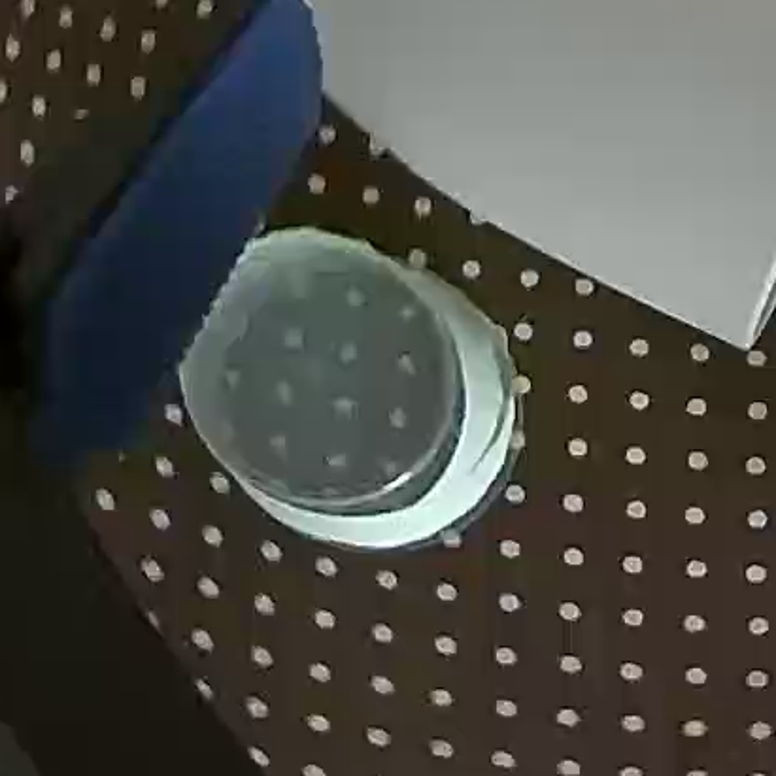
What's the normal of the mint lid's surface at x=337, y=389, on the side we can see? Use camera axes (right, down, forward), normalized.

(-0.19, 0.01, -0.98)

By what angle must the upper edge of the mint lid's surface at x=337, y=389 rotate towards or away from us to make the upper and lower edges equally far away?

Turn it 1 degree away from us

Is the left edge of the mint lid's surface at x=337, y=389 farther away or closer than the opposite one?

Farther away

